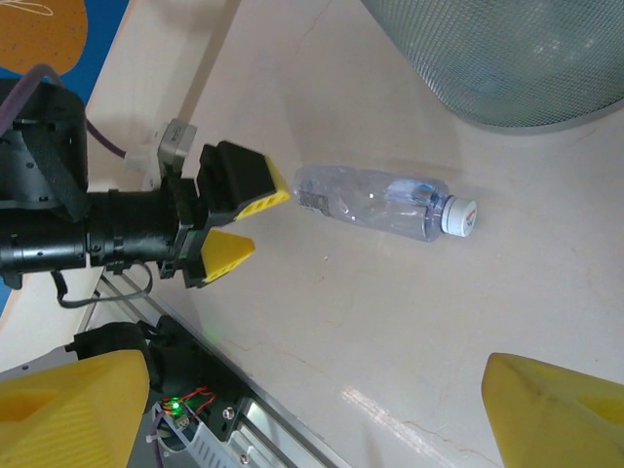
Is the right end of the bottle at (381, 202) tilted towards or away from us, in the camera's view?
towards us
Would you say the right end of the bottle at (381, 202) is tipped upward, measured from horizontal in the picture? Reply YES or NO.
NO
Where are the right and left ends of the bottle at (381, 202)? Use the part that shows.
(475, 223) and (293, 182)
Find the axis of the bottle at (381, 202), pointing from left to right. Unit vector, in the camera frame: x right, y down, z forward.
x=0.83, y=0.25, z=-0.50
